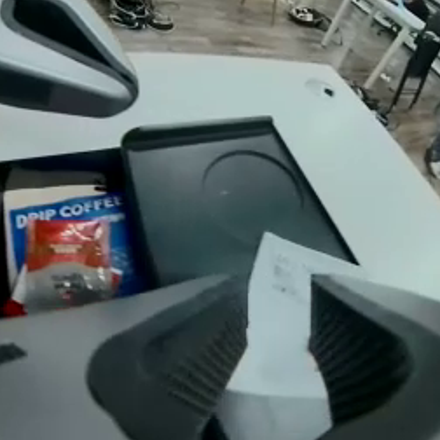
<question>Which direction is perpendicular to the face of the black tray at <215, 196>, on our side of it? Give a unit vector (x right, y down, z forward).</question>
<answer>(0.19, -0.41, -0.89)</answer>
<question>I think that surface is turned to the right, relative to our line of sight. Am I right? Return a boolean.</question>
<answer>true</answer>
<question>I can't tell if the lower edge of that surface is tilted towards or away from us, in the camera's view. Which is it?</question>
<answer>towards us</answer>
